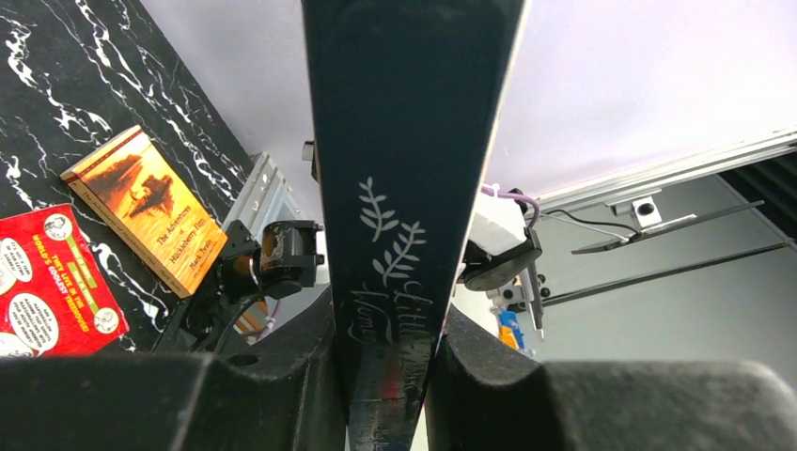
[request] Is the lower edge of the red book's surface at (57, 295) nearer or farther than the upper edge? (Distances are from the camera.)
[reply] Nearer.
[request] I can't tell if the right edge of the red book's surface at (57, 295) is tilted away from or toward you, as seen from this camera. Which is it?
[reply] Away from me.
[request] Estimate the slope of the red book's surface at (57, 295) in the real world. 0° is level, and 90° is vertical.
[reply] 2 deg.
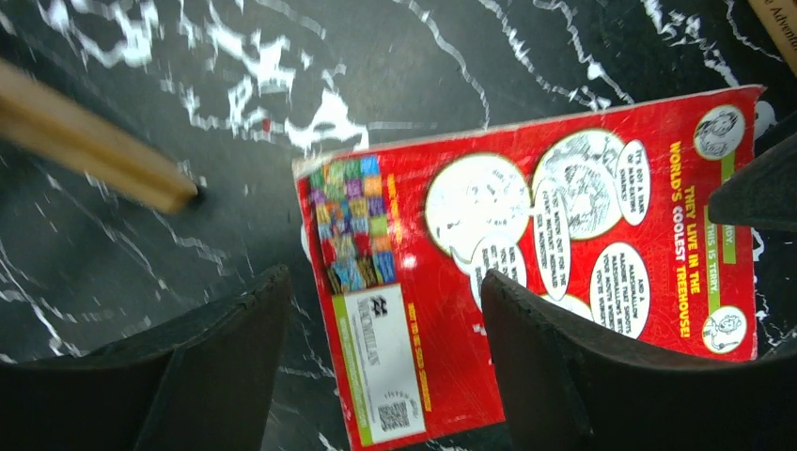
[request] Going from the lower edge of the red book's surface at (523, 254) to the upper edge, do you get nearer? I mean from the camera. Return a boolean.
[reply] True
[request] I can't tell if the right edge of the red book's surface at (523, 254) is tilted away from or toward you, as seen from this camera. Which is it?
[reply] Away from me.
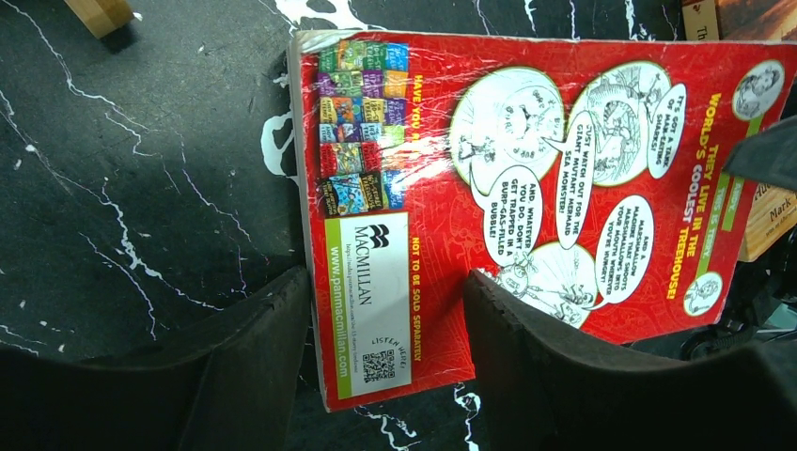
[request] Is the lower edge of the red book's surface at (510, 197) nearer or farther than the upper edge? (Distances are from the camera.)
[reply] Farther.
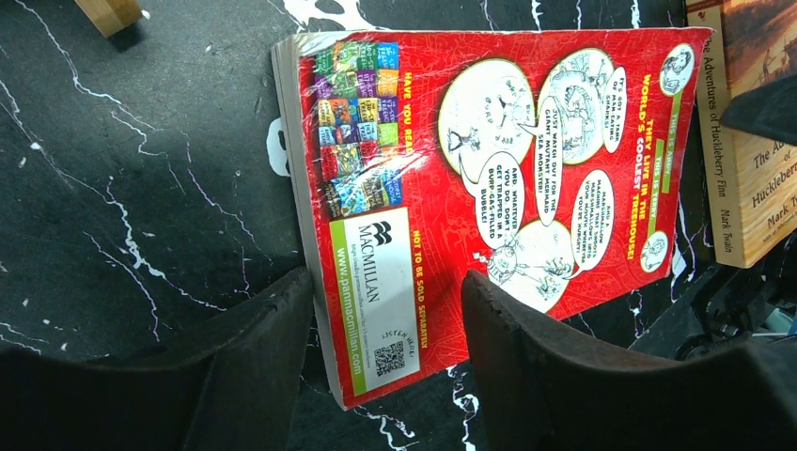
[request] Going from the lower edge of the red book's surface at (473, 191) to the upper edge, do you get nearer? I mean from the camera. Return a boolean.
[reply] True
